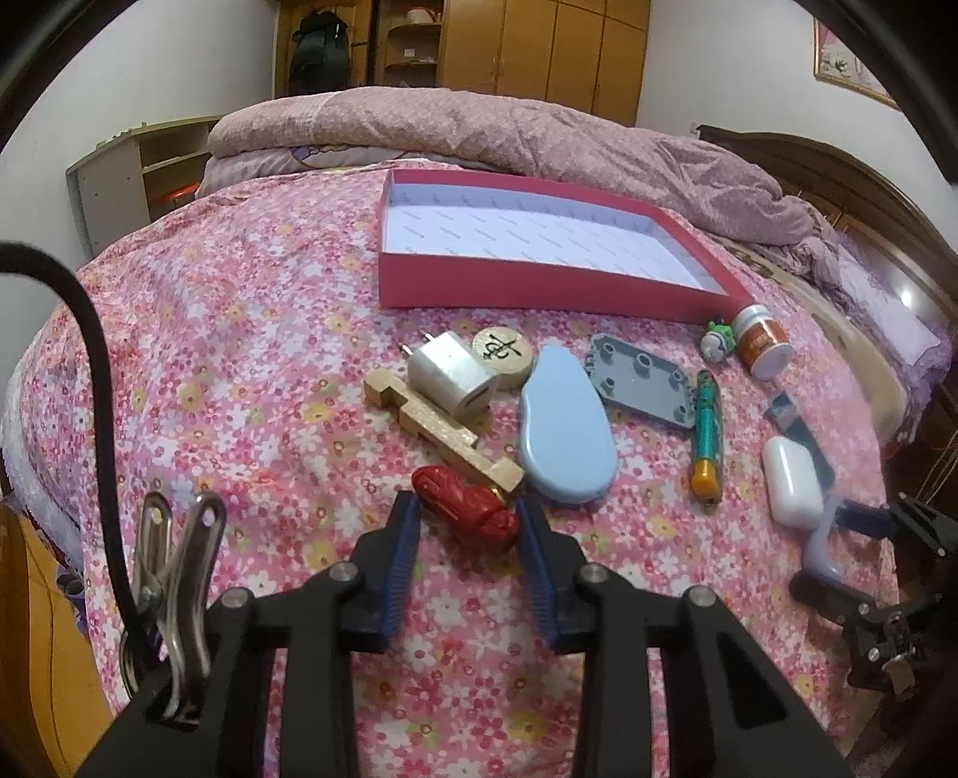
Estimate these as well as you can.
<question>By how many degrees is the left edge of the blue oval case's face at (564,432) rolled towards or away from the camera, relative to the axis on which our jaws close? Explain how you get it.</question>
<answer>Normal (right, down, forward): x=0.14, y=-0.64, z=-0.75
Line between the fingertips: x=1.00, y=0.01, z=0.05
Result: Towards by 6 degrees</answer>
